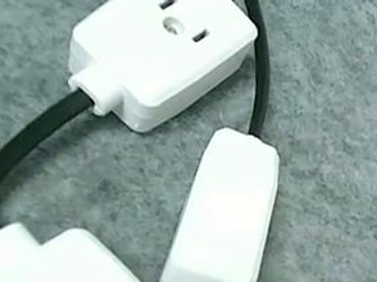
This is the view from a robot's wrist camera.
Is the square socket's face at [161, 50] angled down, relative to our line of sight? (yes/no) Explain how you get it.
Normal (right, down, forward): x=0.28, y=-0.44, z=-0.85
Result: no
